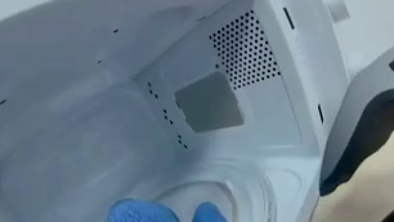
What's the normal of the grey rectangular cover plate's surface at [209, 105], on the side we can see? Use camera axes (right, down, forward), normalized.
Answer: x=-0.63, y=0.43, z=-0.64
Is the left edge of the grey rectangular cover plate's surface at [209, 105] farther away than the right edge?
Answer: yes
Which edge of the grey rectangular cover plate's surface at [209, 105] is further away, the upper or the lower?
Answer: lower
